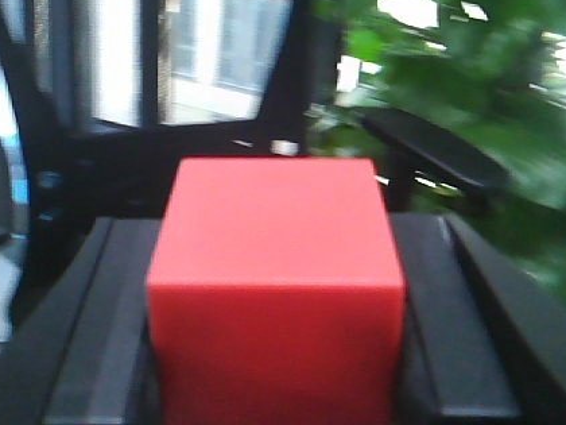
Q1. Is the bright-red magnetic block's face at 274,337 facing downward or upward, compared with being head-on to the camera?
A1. down

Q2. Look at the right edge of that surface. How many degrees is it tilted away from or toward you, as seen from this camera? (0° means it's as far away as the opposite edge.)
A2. toward by 1°

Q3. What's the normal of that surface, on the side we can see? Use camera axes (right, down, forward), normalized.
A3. x=0.00, y=0.50, z=-0.86

